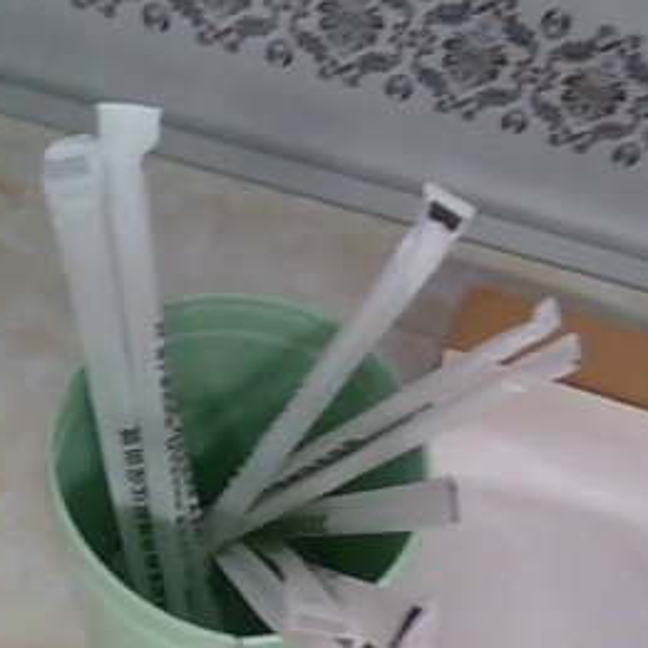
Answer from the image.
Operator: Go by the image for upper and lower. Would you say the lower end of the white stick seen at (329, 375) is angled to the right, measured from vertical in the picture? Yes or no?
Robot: no
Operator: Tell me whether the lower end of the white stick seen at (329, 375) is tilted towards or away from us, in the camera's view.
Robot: away from us
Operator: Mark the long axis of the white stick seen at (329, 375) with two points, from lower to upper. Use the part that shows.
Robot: (204, 543) and (461, 199)
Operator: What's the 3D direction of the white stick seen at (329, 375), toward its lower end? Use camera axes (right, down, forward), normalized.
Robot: (-0.53, 0.72, 0.44)
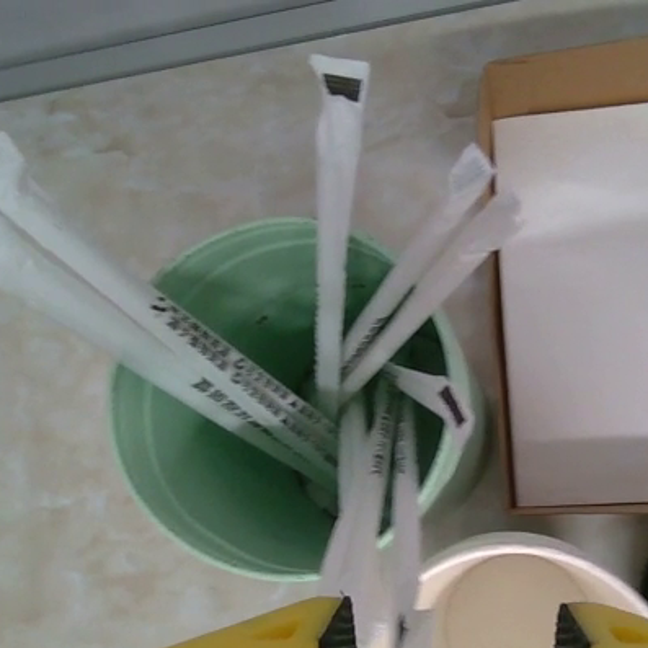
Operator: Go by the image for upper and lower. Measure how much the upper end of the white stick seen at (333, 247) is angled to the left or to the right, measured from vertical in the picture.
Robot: 3 degrees to the right
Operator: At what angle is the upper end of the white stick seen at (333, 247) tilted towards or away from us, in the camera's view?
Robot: 47 degrees towards us
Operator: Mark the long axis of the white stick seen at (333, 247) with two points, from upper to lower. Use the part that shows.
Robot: (344, 59) and (324, 416)
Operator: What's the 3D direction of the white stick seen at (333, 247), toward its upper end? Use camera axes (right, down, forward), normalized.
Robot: (0.03, -0.64, -0.77)
